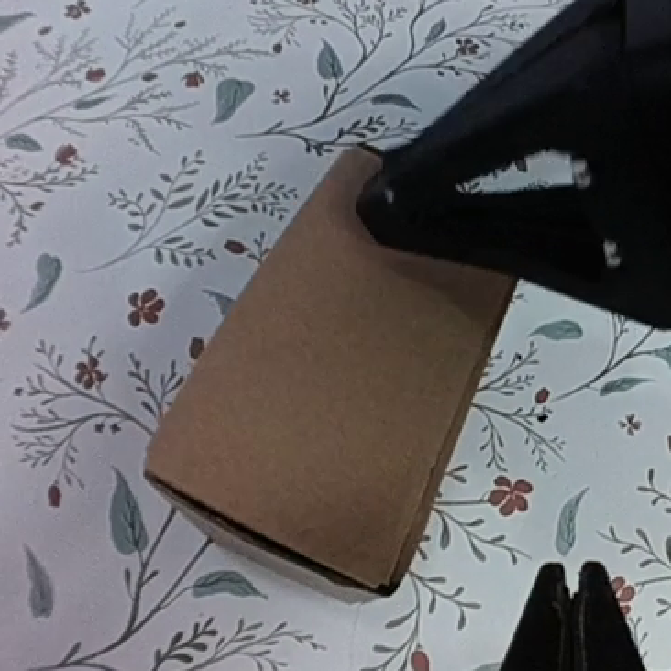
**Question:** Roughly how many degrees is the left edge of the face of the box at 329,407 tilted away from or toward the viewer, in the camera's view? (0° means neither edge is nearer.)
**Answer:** 2 degrees toward the viewer

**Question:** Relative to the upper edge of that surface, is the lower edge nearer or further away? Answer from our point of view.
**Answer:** Nearer

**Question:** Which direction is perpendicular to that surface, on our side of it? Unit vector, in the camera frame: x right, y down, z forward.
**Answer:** [0.06, -0.42, -0.91]

